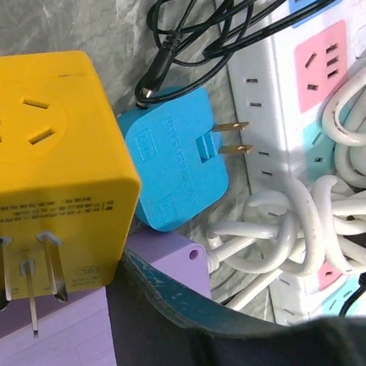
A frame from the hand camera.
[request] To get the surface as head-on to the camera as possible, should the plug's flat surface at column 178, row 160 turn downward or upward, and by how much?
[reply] Turn it 15° up
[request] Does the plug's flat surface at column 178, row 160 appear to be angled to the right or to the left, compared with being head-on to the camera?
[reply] Right
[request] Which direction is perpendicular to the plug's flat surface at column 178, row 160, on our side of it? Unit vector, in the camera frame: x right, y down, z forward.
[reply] (0.64, 0.25, -0.73)
